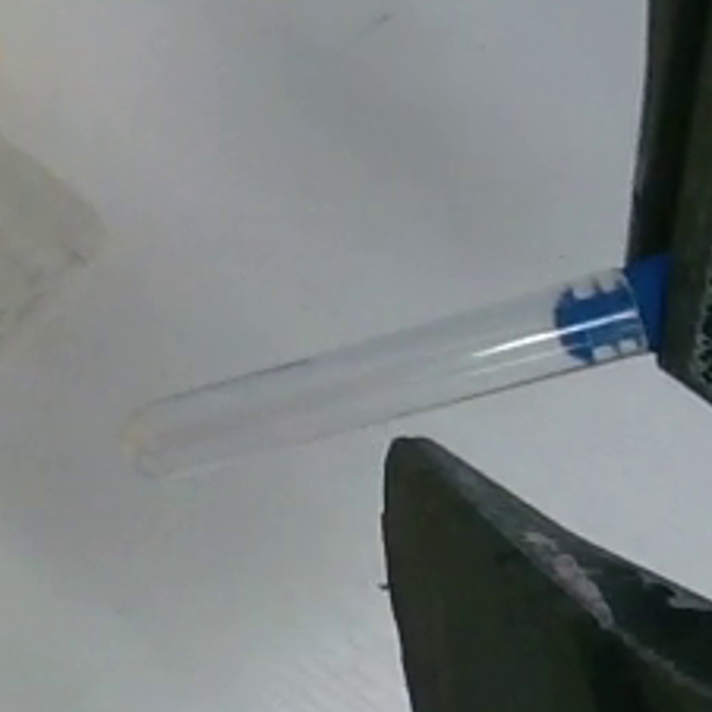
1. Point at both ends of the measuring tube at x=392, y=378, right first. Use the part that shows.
x=679, y=299 and x=127, y=452
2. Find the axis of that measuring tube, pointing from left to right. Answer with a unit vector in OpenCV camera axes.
x=0.96, y=-0.28, z=0.01
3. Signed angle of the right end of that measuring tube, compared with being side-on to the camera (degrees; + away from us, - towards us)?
2
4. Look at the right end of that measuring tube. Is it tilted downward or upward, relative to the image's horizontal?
upward
